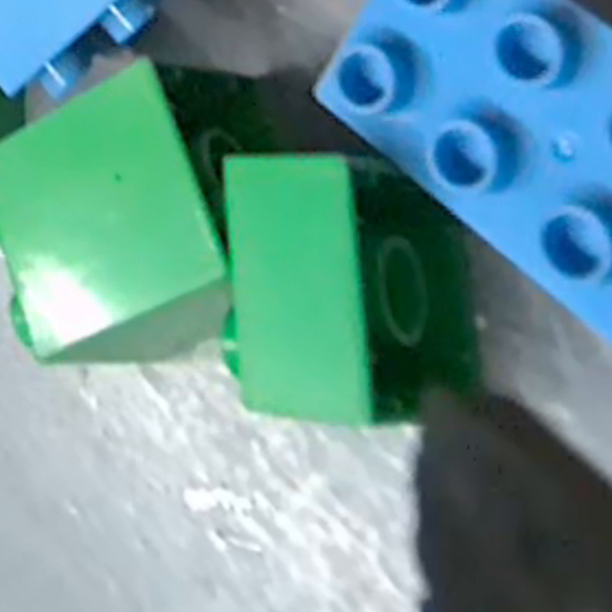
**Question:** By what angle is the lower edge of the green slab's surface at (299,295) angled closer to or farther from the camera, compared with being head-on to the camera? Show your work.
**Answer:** Normal (right, down, forward): x=-0.47, y=0.04, z=-0.88
Result: 2° farther from the camera

